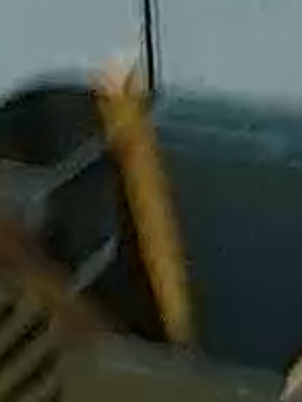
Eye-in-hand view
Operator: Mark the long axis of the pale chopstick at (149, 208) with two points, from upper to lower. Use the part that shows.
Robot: (114, 66) and (187, 349)
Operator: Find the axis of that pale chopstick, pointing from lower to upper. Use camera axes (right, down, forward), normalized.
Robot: (-0.19, -0.75, -0.63)
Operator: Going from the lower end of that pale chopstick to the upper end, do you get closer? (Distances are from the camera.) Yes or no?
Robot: yes
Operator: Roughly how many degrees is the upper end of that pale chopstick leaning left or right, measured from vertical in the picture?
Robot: left by 14°
